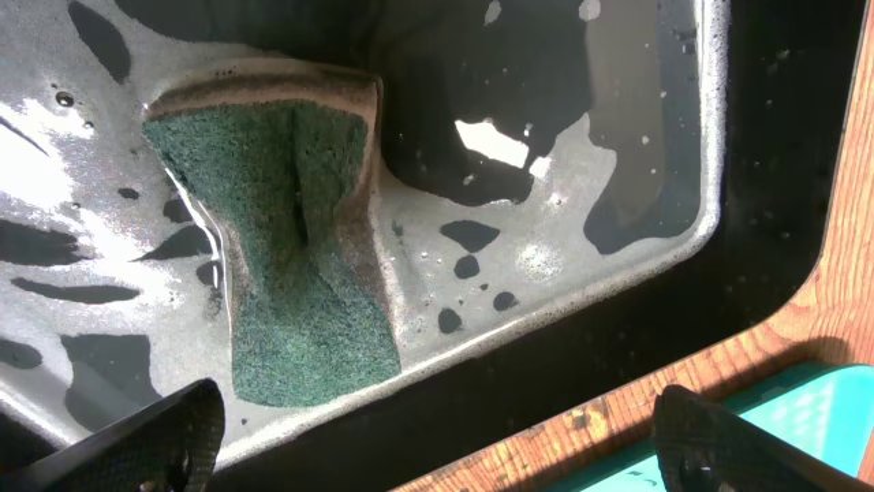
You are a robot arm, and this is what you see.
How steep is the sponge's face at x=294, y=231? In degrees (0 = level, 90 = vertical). 5 degrees
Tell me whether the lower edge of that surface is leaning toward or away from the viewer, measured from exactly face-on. away
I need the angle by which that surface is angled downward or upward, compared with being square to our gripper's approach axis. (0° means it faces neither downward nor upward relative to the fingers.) down by 5 degrees
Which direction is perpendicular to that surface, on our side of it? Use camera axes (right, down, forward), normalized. (0.33, 0.49, -0.81)
